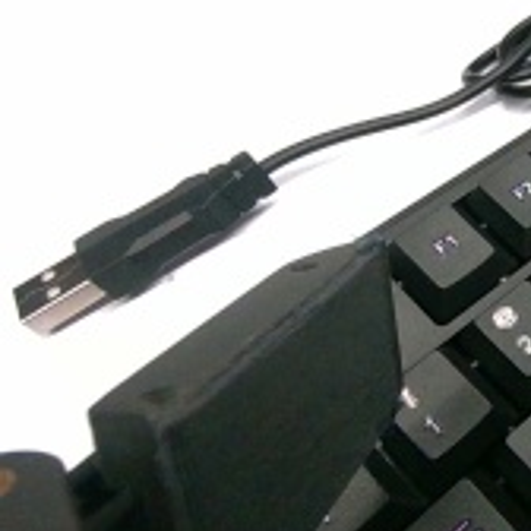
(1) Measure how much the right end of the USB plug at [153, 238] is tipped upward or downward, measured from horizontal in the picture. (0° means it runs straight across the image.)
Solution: 32° upward
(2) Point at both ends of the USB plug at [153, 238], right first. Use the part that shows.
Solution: [263, 170] and [21, 319]
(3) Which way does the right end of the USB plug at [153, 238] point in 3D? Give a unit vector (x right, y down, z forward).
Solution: (0.79, -0.62, -0.01)
